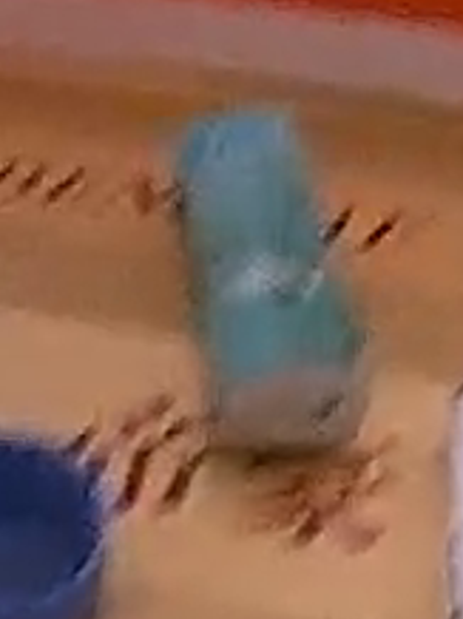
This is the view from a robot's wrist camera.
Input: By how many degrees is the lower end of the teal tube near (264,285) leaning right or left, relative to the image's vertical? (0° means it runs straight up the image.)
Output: Right by 11°
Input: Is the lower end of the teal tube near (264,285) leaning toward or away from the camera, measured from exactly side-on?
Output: Toward the camera
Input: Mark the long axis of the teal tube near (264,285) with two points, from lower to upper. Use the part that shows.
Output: (298,462) and (228,109)
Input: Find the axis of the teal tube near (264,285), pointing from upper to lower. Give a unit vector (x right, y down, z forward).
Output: x=0.10, y=0.59, z=-0.80
